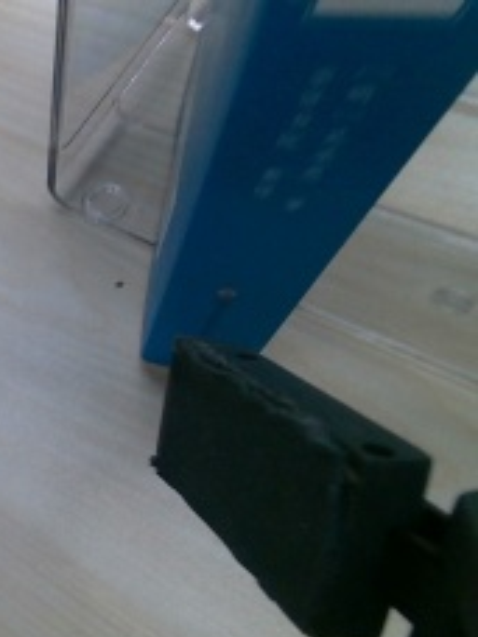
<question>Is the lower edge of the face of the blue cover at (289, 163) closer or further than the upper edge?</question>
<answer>Further.</answer>
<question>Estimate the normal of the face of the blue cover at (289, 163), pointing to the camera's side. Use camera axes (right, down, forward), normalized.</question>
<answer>(-0.11, 0.87, -0.48)</answer>
